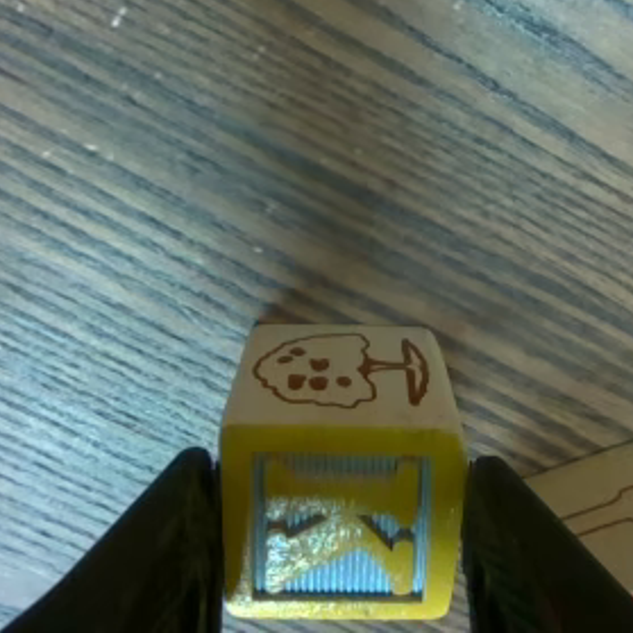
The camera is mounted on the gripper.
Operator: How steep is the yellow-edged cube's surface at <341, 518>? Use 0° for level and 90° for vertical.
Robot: 6°
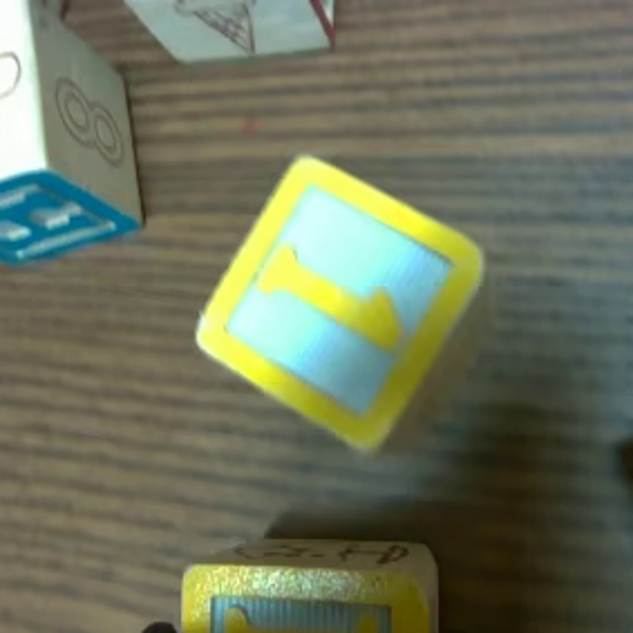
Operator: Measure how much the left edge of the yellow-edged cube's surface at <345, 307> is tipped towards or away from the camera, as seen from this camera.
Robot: away by 14°
